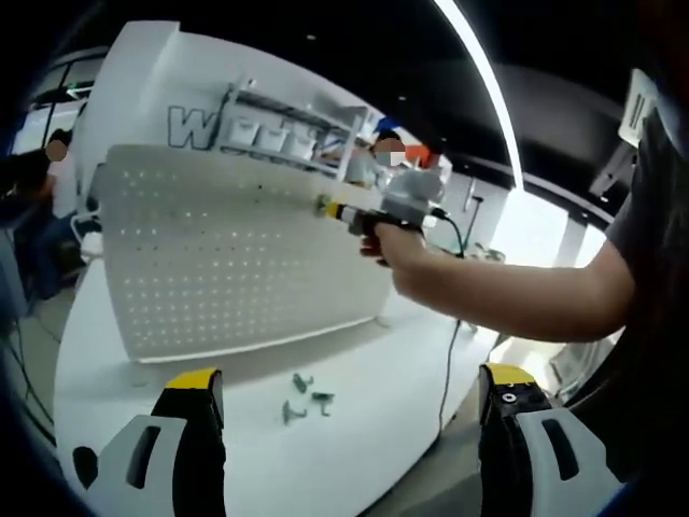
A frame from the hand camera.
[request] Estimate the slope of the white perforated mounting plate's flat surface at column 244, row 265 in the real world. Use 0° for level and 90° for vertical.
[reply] 90 degrees
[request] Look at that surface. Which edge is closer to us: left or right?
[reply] left
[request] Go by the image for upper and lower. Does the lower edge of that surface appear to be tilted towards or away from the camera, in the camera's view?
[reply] away
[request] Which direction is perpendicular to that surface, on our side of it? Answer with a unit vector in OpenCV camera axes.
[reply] (0.62, 0.42, -0.66)
